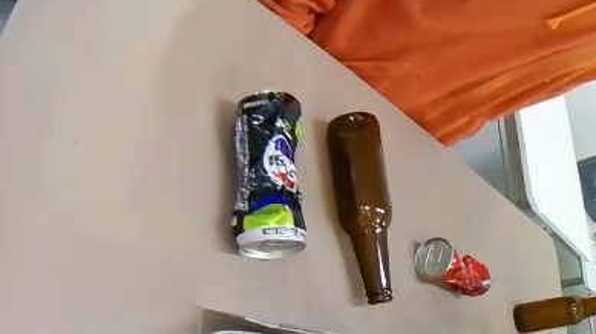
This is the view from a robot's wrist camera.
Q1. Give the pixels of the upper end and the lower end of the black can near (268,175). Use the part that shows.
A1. (268,92) and (271,258)

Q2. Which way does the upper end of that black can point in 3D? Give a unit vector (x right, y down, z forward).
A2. [-0.04, -0.93, 0.38]

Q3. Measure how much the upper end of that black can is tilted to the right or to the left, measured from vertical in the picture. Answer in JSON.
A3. {"direction": "left", "degrees": 1}

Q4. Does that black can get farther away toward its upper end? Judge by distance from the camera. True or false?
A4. true

